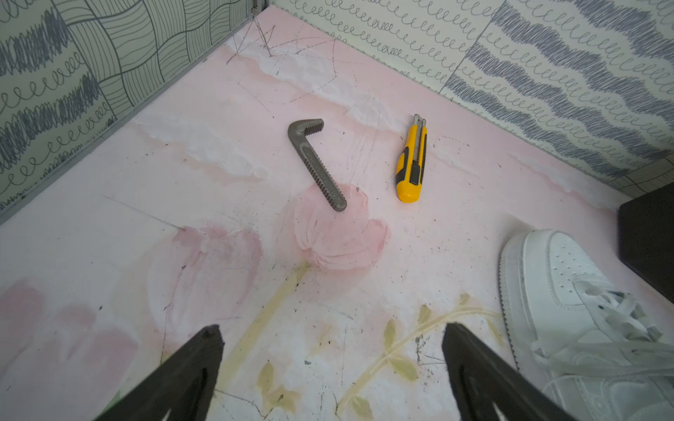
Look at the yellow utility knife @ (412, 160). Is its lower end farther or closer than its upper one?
Closer
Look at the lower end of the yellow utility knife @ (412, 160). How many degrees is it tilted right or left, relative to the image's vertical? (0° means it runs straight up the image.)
11° left
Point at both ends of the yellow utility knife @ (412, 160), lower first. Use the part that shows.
(405, 202) and (421, 114)
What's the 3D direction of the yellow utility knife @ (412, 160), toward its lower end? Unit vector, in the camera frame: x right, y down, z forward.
x=-0.31, y=0.78, z=-0.55
